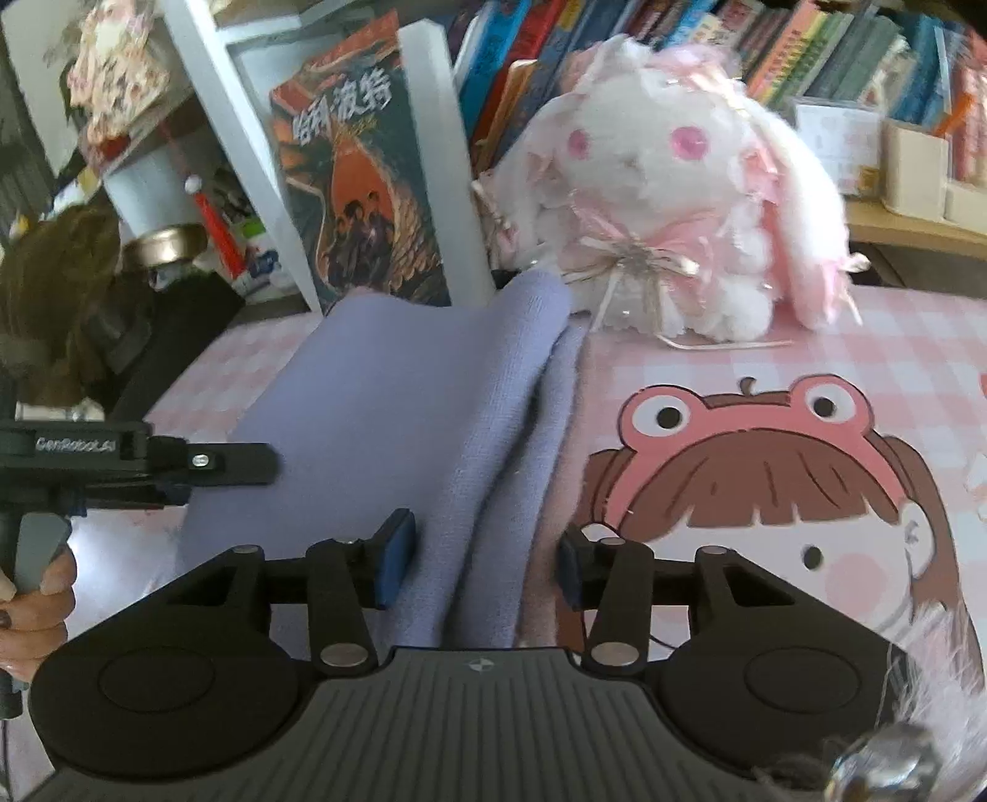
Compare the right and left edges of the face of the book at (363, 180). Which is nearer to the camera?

right

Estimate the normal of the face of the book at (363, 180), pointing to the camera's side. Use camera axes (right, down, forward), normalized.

[-0.56, 0.47, -0.68]

